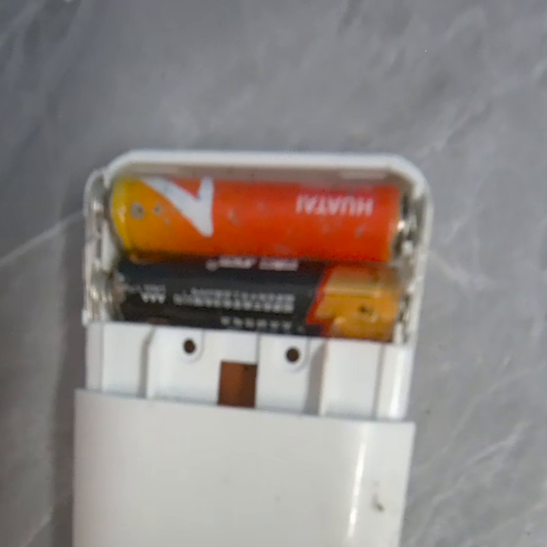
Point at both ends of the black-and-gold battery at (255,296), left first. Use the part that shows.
(112,288) and (401,304)
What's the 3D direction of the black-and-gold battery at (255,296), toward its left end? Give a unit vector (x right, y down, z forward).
(-0.99, -0.06, 0.10)
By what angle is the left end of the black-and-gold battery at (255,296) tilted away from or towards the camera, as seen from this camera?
away from the camera by 8 degrees
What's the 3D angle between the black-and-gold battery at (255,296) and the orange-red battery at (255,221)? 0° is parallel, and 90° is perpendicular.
0 degrees
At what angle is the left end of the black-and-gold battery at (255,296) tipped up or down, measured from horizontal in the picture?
up by 3 degrees
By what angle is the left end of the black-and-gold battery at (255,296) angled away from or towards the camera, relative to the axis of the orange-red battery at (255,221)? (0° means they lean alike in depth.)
0 degrees
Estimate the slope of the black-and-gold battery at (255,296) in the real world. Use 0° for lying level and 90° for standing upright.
1 degree
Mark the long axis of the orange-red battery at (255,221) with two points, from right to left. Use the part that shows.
(403,226) and (110,215)
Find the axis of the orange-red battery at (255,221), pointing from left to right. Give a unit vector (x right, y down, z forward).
(0.99, 0.06, -0.10)
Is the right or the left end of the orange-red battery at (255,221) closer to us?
the right end
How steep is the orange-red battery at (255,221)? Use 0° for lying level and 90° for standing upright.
1 degree
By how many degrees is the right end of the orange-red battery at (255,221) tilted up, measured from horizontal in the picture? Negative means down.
-2
